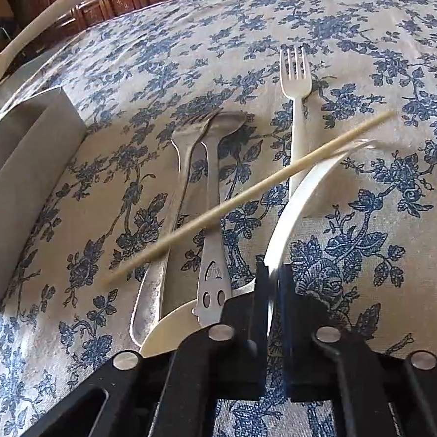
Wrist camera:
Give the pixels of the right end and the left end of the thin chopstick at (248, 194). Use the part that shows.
(394, 111) and (104, 280)

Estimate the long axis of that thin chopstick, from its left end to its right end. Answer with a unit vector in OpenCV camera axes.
(0.86, -0.51, 0.00)

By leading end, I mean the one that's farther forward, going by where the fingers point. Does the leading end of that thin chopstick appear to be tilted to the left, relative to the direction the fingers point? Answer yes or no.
no

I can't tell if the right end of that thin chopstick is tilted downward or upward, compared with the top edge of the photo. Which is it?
up

